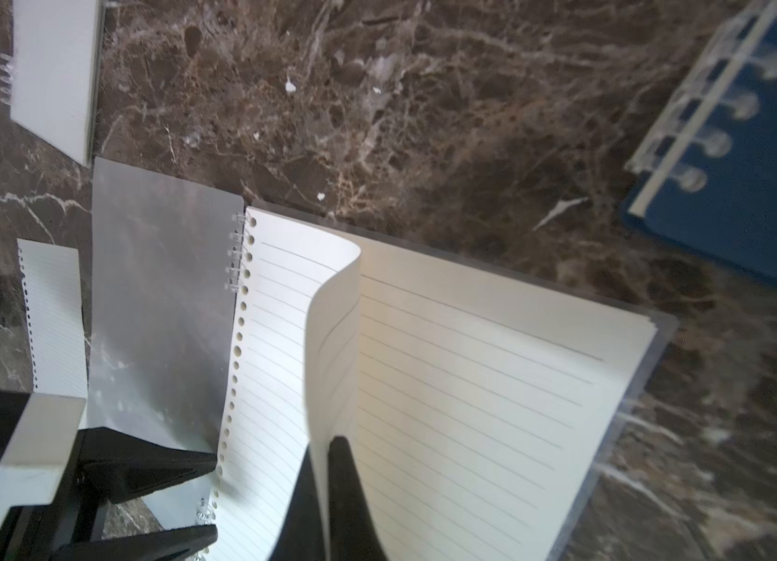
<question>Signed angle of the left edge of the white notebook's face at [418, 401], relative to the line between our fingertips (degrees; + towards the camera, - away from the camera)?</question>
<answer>-29</answer>
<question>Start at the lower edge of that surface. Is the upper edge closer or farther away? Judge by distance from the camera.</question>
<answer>closer</answer>
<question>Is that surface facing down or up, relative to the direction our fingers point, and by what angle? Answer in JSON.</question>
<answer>{"direction": "up", "degrees": 19}</answer>
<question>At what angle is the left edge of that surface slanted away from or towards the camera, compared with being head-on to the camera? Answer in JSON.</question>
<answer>{"direction": "away", "degrees": 16}</answer>
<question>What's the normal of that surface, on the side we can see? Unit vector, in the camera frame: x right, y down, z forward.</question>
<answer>[-0.32, 0.12, -0.94]</answer>
